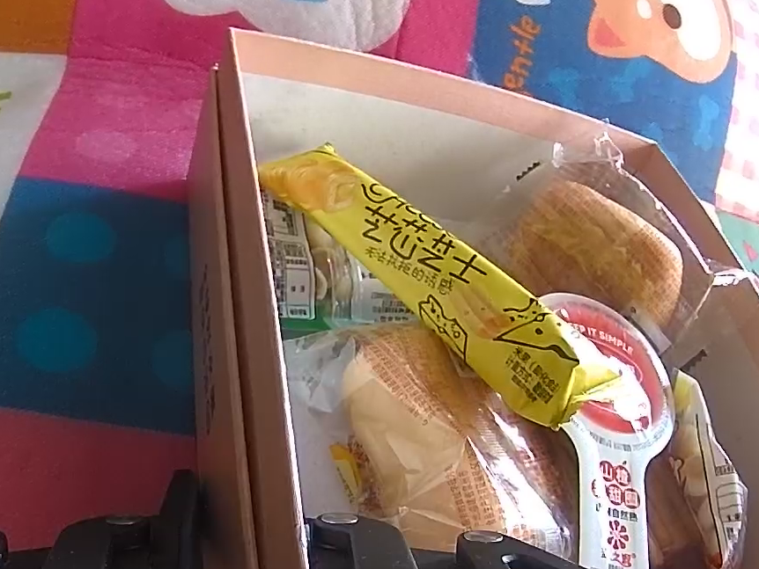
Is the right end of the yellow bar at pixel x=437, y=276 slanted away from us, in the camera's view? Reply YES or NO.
NO
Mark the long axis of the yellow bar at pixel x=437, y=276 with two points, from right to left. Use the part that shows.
x=588, y=417 and x=277, y=144
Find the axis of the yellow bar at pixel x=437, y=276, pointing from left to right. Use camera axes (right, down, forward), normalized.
[0.64, 0.59, -0.49]
